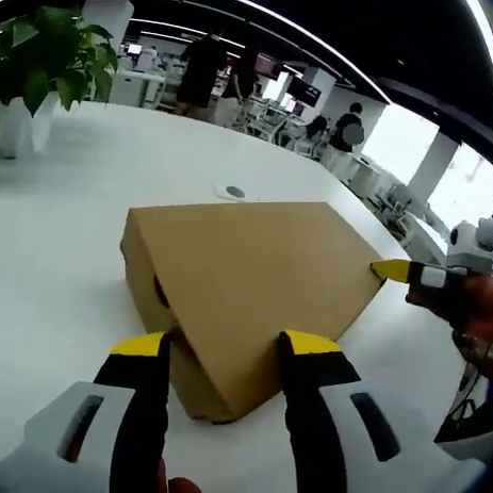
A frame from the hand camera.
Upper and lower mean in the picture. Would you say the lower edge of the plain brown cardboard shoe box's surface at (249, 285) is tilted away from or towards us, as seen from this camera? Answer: Towards.
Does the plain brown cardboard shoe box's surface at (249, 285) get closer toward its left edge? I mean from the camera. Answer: Yes.
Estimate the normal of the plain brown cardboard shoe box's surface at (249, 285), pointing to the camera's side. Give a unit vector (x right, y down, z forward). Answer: [0.40, -0.66, -0.64]
